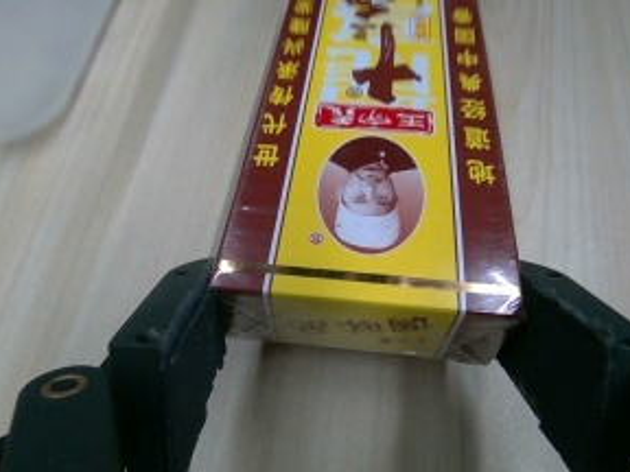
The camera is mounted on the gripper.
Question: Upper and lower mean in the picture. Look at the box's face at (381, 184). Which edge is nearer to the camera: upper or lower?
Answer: lower

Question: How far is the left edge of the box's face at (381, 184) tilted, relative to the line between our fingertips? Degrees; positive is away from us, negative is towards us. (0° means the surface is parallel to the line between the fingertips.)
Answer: 1

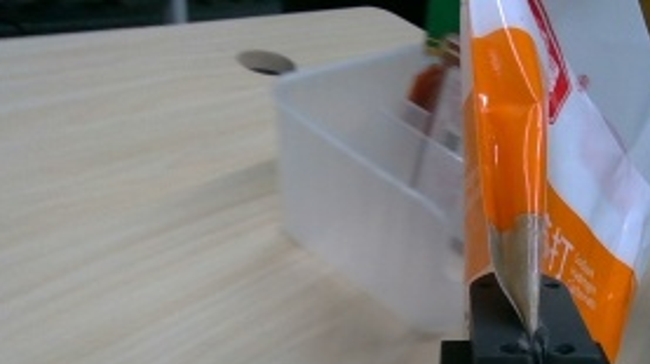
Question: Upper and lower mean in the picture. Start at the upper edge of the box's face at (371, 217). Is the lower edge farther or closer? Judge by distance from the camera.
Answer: farther

